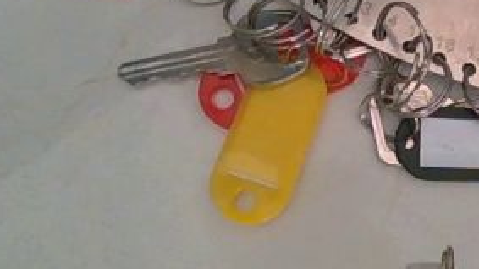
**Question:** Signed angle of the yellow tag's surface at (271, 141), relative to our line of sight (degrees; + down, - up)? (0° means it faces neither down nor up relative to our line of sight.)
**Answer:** -3

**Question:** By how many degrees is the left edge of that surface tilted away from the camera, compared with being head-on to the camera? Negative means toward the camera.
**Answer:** 0

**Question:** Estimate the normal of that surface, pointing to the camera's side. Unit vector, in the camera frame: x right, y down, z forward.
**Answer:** (-0.04, -0.07, -1.00)

